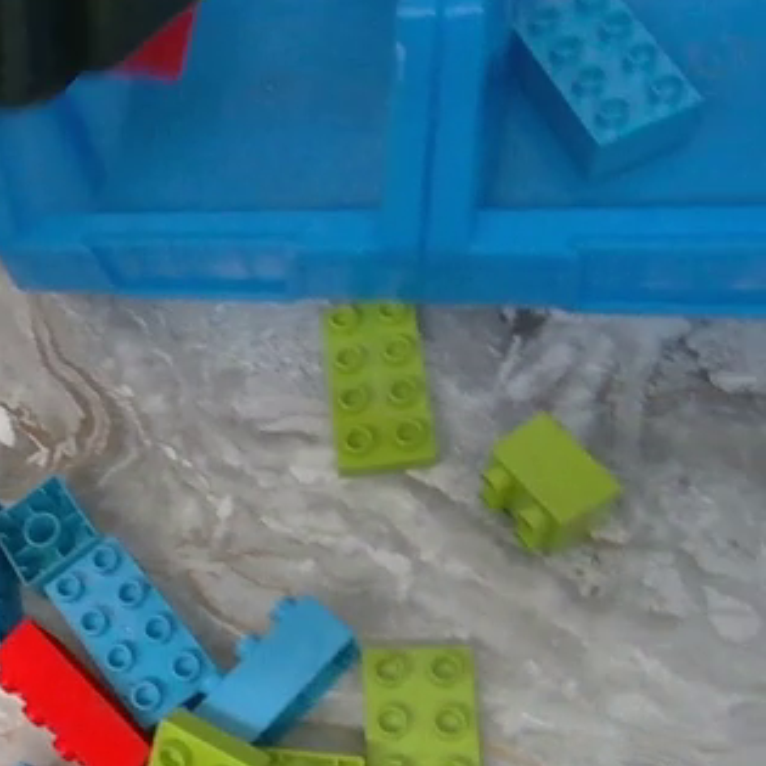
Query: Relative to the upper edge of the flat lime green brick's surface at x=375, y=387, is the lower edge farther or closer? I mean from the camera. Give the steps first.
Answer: Normal (right, down, forward): x=-0.08, y=-0.44, z=-0.89
Result: Closer.
